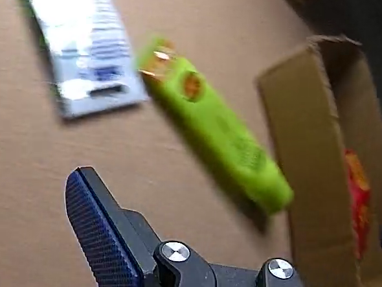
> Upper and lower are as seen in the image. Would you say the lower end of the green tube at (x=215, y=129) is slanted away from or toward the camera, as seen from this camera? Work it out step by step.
Ends: lower (x=280, y=212); upper (x=143, y=49)
Axis, upper to lower (right, down, forward): x=0.66, y=0.70, z=0.28
Result: Away from the camera.
